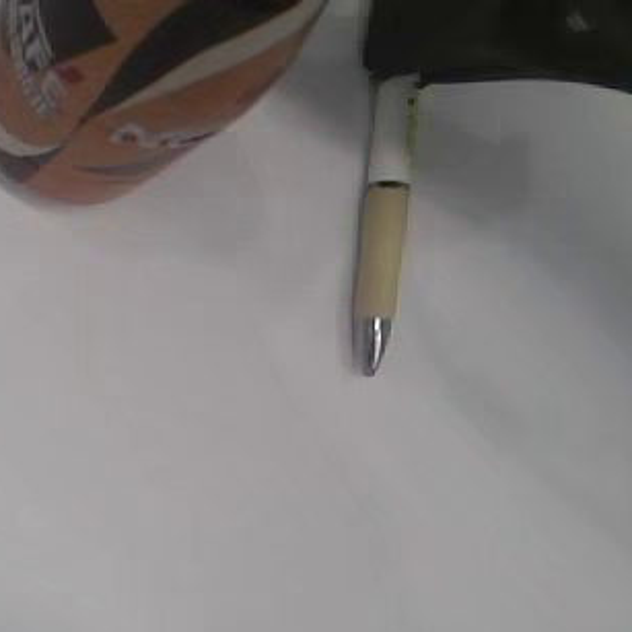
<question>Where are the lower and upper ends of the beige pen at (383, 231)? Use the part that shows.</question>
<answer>(368, 375) and (398, 77)</answer>
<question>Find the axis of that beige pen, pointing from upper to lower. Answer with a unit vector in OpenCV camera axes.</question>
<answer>[-0.07, 0.98, -0.18]</answer>
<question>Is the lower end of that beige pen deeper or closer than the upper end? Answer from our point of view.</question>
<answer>Closer</answer>
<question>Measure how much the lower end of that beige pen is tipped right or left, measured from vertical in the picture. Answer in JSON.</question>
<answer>{"direction": "left", "degrees": 6}</answer>
